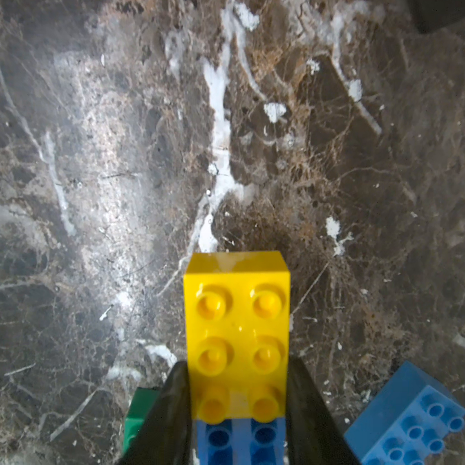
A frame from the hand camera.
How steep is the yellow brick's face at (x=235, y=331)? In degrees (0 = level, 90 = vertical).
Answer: 5°
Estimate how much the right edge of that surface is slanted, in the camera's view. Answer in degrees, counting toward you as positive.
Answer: -3
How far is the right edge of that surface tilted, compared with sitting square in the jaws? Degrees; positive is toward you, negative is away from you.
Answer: -3
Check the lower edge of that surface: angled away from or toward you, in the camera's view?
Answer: Away
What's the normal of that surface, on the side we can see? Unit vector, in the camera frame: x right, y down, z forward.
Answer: x=0.03, y=0.19, z=-0.98
